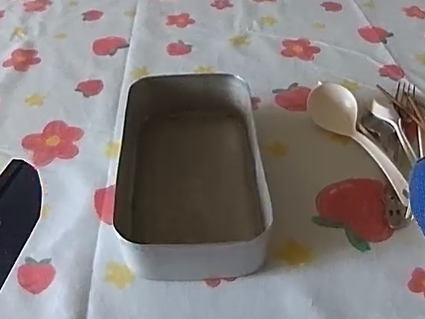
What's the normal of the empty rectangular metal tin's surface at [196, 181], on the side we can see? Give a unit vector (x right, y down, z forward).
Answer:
x=-0.01, y=-0.68, z=-0.73
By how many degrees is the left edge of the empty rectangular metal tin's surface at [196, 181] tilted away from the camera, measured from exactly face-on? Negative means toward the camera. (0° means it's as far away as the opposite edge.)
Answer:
3
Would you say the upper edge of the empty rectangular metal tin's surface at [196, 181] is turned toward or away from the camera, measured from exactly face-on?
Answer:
Away.
